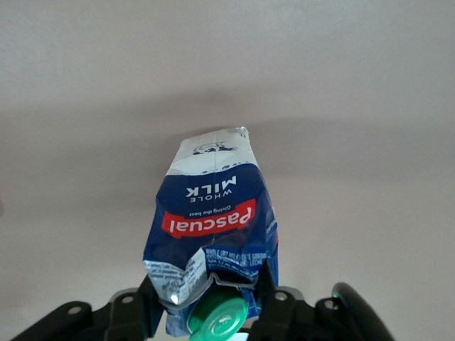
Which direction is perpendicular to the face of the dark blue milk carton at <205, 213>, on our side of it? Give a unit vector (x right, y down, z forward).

x=-0.10, y=-0.80, z=-0.60

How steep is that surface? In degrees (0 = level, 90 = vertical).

77 degrees

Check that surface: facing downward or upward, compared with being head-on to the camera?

up

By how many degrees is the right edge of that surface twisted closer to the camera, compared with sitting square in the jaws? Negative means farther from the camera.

5

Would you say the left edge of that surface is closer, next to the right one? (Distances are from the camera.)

no

